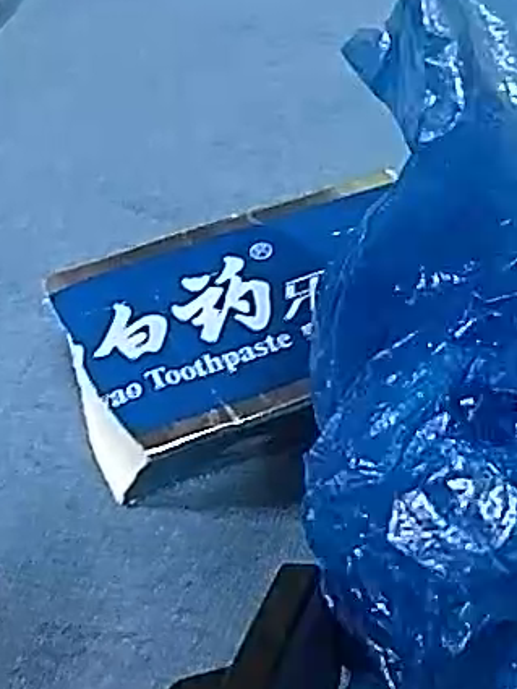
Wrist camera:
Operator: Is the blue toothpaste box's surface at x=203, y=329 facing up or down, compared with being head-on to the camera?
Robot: Up.
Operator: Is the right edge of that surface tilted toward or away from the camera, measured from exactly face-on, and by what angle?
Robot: 6° toward.
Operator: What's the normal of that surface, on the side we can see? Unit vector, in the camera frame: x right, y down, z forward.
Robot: [-0.05, -0.57, -0.82]
